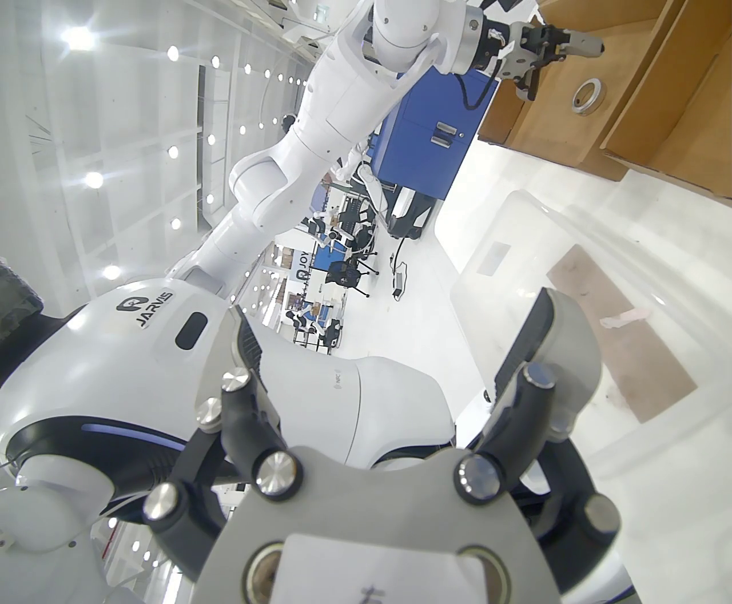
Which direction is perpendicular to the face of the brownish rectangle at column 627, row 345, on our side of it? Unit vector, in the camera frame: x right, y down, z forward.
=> x=-0.94, y=-0.23, z=-0.24
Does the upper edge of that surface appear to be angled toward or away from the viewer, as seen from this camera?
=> Away
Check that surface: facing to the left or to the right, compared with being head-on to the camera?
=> Left
